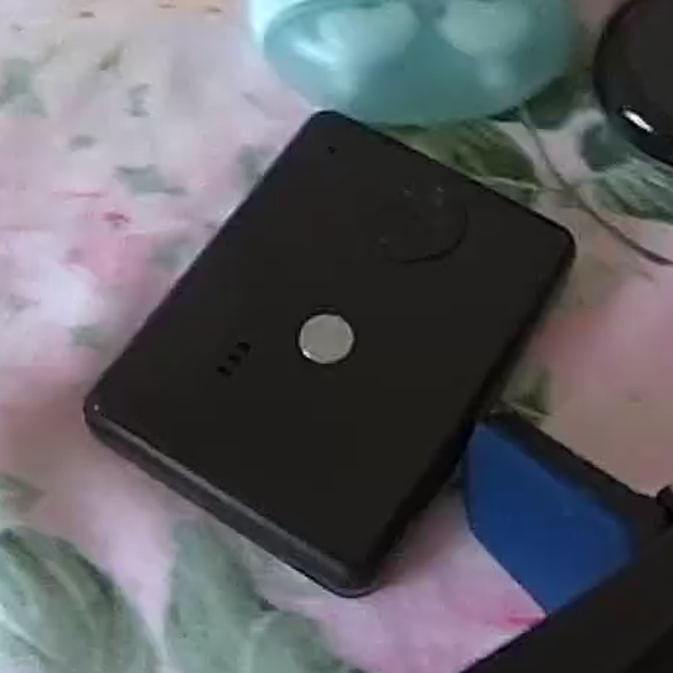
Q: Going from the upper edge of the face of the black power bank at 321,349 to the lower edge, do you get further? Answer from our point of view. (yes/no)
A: No.
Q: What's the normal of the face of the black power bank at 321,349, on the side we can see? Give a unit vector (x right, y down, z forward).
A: (0.03, -0.45, -0.89)
